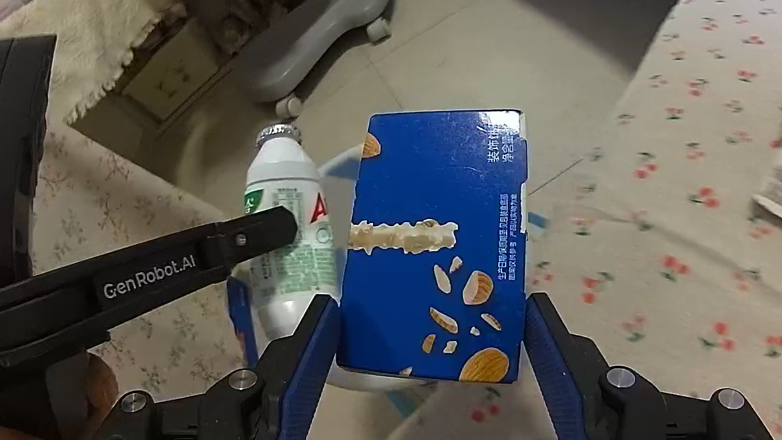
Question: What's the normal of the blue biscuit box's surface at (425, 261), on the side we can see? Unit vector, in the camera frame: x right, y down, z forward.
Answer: [-0.29, -0.25, -0.92]

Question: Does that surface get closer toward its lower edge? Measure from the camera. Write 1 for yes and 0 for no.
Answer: 1

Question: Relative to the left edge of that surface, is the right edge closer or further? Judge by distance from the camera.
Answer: Closer.

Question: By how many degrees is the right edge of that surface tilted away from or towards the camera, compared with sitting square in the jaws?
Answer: 12 deg towards the camera.

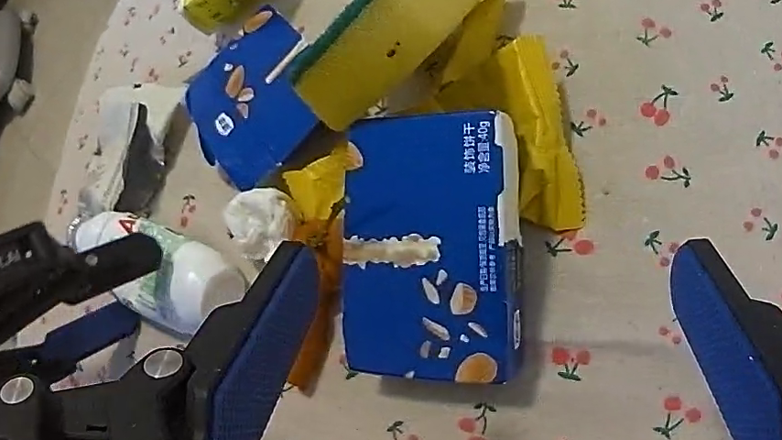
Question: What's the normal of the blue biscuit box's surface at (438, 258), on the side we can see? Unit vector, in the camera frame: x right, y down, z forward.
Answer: [-0.45, -0.02, -0.89]

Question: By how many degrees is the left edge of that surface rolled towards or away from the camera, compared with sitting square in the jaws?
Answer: 16 deg away from the camera.

